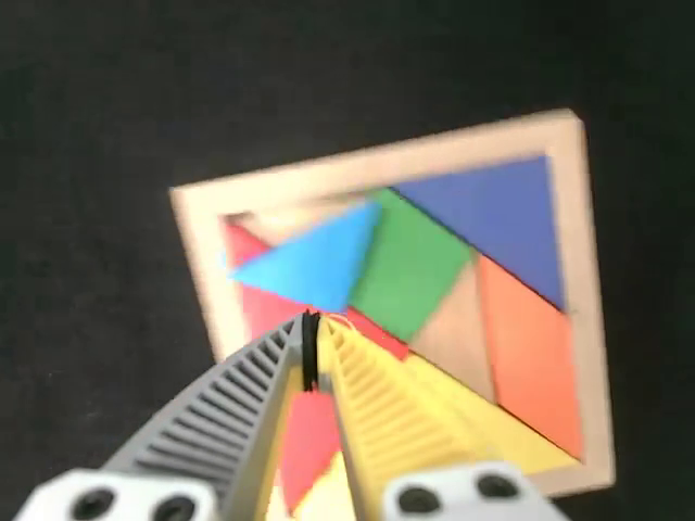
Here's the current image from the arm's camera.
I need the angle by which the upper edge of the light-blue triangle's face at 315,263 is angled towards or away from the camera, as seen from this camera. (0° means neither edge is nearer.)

Towards the camera by 7°.

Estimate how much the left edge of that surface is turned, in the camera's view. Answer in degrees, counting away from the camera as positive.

0

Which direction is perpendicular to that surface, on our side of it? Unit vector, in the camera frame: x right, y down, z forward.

x=0.06, y=0.12, z=-0.99

